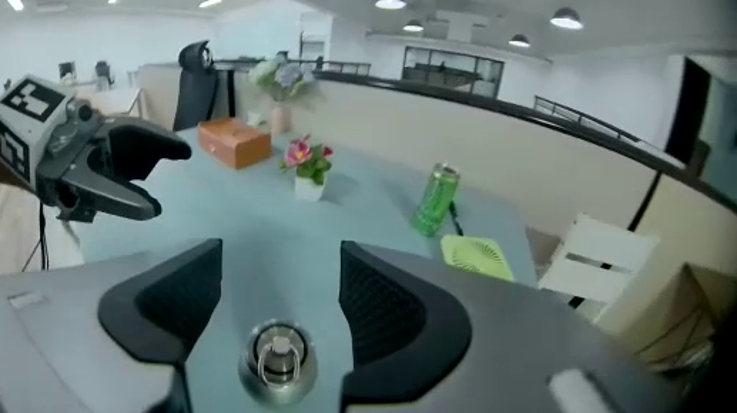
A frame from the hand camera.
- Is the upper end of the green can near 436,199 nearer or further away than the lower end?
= nearer
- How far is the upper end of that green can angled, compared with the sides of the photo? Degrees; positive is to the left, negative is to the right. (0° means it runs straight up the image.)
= -23
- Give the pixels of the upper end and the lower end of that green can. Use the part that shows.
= 449,165 and 420,232
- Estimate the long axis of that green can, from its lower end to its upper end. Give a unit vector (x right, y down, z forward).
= [0.25, -0.79, -0.56]
